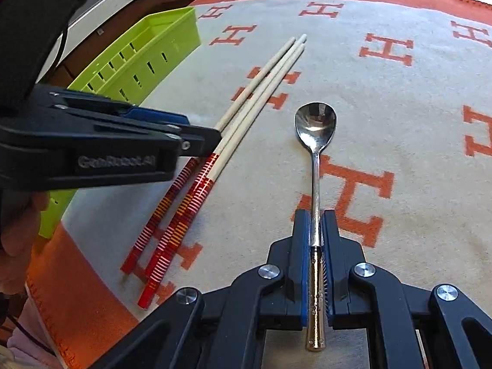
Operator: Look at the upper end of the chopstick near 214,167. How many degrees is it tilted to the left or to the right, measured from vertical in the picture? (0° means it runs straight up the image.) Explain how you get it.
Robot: Ends: upper 307,37; lower 138,306
Result: to the right by 32°
